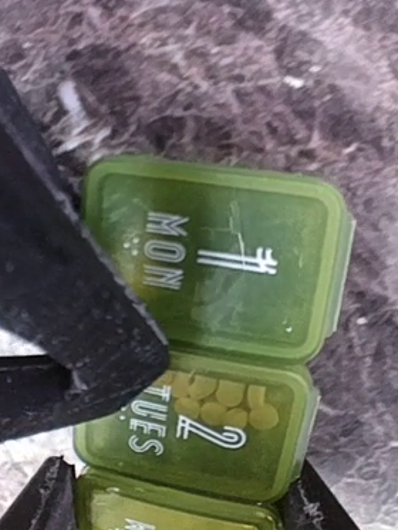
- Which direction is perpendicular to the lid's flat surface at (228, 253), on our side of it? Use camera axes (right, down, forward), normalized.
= (-0.19, 0.19, -0.96)
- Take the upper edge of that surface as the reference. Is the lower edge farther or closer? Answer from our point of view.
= Farther.
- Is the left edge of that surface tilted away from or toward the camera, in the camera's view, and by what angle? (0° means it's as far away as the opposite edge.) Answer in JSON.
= {"direction": "away", "degrees": 7}
